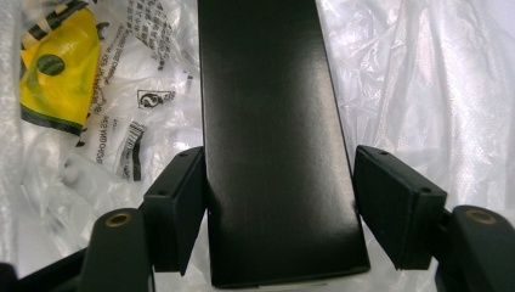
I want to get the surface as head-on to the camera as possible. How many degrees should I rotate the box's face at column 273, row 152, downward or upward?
Turn it 14 degrees down.
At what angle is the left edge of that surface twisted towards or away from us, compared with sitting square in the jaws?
2 degrees away.
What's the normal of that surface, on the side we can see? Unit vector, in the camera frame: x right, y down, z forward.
x=-0.02, y=-0.26, z=-0.97
